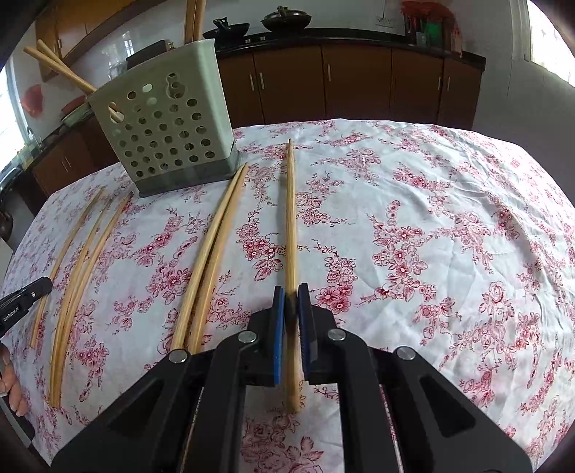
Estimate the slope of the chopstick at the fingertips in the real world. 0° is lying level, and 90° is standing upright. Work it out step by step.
Ends: upper (290,139); lower (292,413)
Axis, lower to upper (right, down, forward): [0.01, -0.77, 0.64]
Up: [-0.11, -0.65, -0.76]
Result: 1°
